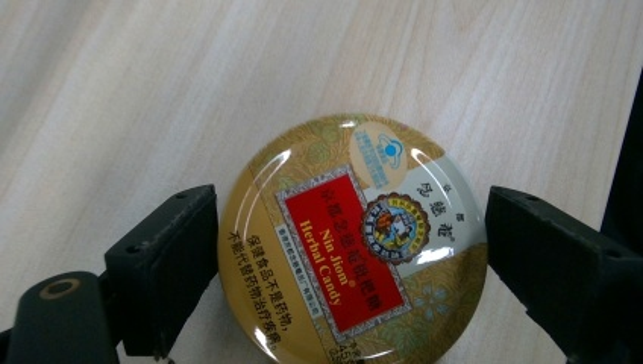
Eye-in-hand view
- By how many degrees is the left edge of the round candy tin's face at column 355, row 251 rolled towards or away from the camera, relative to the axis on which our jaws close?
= 3° towards.
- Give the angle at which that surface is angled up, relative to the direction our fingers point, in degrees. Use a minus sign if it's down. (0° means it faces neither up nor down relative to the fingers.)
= 24
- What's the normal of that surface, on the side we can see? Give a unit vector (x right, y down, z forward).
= x=0.05, y=-0.12, z=-0.99
